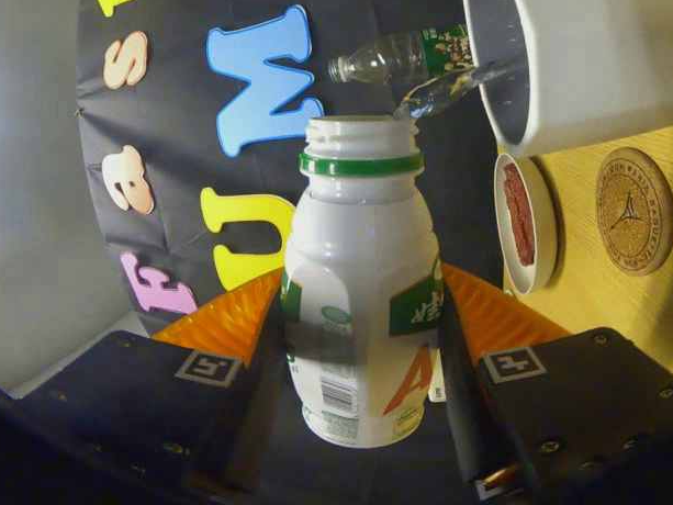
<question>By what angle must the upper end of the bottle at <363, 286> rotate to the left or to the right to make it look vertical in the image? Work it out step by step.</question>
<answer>Ends: upper <362, 116>; lower <364, 447>
Result: 0°</answer>
